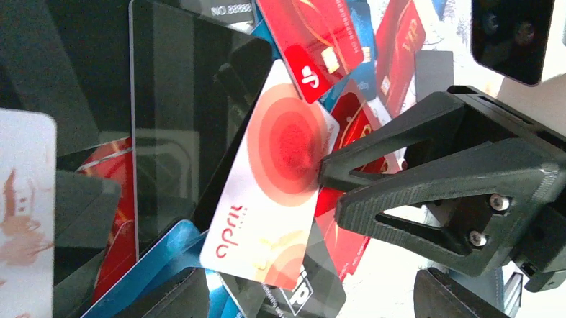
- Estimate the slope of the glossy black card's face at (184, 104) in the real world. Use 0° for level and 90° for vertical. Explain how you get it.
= Normal (right, down, forward): x=0.68, y=0.02, z=-0.73
Up: x=0.69, y=0.04, z=-0.72
Result: 2°.
